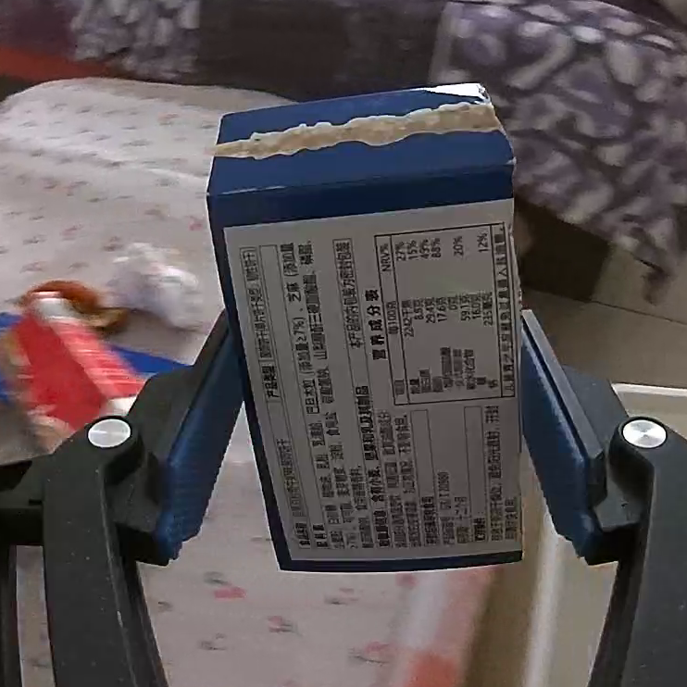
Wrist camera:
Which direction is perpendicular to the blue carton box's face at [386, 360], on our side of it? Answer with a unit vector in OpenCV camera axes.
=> (-0.10, 0.36, -0.93)
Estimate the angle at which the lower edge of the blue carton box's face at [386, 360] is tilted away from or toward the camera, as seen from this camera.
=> 23 deg away from the camera
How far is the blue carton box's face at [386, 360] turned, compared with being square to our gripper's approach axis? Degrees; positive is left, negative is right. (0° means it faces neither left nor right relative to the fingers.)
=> 3
